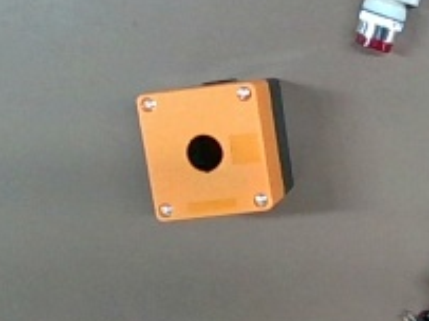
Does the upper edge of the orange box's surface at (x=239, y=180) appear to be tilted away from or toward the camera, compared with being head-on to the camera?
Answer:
toward
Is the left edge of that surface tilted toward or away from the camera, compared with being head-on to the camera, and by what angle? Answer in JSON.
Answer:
{"direction": "away", "degrees": 17}
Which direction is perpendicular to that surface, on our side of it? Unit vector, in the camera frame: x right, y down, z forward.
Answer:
[-0.31, 0.15, -0.94]
